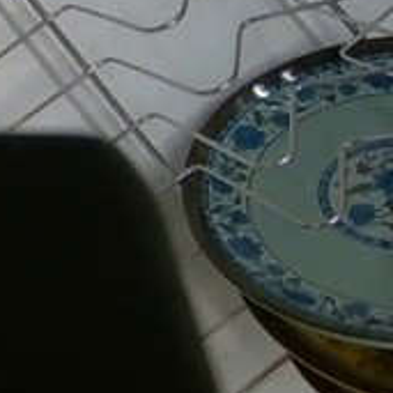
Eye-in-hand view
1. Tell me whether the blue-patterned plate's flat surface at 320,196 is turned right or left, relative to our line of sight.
left
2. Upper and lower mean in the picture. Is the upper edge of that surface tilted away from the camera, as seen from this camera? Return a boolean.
true
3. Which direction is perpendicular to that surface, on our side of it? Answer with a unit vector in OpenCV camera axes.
[-0.29, -0.66, -0.69]
